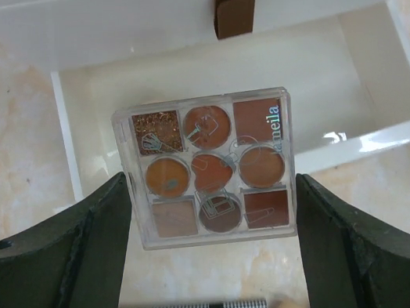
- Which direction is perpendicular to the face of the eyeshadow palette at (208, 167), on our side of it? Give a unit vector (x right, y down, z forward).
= x=-0.04, y=0.33, z=-0.94
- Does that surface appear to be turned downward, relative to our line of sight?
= Yep
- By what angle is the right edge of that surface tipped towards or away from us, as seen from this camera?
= 2 deg towards
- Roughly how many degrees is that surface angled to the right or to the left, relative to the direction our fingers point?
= 1 deg left
